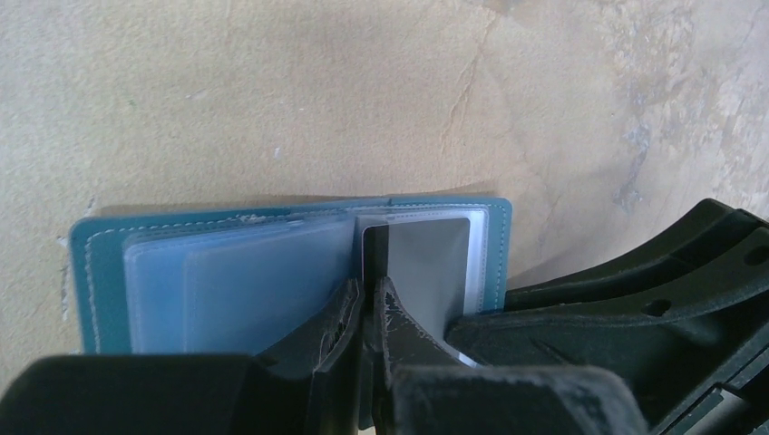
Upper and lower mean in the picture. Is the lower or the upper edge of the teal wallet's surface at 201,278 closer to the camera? The upper edge.
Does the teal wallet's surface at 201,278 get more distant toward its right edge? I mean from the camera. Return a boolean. True
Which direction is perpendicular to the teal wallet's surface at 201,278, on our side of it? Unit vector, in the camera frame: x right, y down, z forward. (0.53, 0.22, -0.82)
